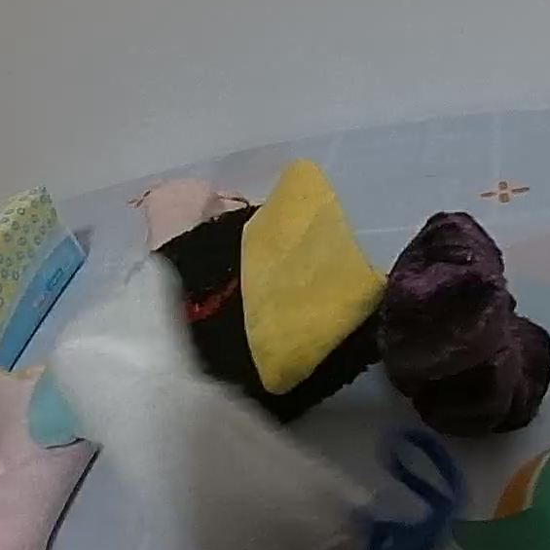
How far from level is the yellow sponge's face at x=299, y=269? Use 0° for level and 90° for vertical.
17°

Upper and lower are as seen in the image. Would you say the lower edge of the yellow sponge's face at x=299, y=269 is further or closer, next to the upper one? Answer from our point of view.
closer

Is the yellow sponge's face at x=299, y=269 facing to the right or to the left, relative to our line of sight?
left

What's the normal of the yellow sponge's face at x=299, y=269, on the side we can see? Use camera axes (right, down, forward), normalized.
[-0.46, -0.58, -0.67]

